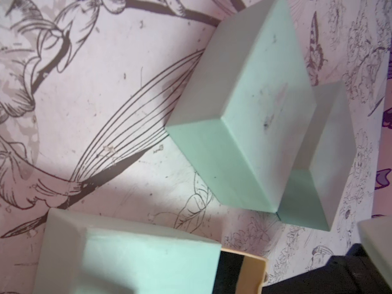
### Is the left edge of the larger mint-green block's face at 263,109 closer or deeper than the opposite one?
Closer.

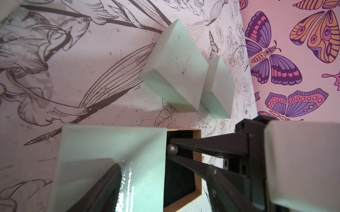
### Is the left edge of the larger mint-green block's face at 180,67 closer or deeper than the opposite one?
Closer.

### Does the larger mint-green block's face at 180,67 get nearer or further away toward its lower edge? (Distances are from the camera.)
Nearer.

